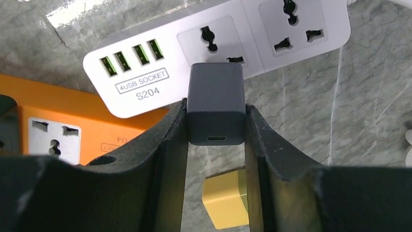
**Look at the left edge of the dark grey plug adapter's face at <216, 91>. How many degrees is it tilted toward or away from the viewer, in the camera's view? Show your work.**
Normal (right, down, forward): [-0.06, -0.59, -0.81]
Result: Away by 2°

